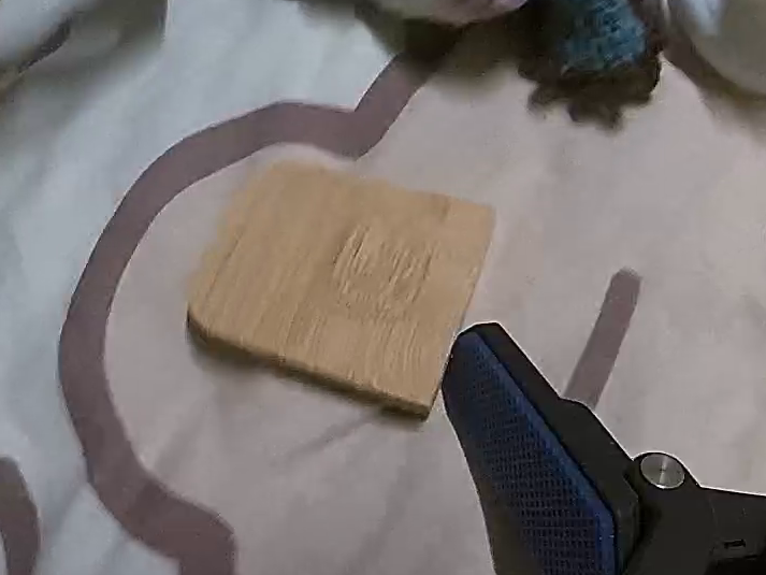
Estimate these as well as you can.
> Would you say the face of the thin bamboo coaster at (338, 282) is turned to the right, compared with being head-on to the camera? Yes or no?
no
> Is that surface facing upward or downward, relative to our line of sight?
up
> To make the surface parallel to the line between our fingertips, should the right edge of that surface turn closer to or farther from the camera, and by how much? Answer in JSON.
{"turn": "farther", "degrees": 24}
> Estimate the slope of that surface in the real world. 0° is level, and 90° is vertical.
2°
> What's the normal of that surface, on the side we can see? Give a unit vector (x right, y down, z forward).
[-0.14, -0.43, -0.89]
